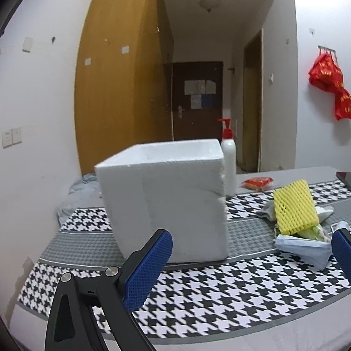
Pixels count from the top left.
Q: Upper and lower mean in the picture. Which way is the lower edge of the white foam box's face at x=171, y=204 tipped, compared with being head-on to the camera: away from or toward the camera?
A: Away.
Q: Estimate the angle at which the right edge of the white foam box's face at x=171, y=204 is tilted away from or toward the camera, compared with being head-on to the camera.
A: Toward by 10 deg.
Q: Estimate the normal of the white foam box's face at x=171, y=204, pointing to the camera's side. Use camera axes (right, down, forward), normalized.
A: [-0.15, 0.32, -0.94]
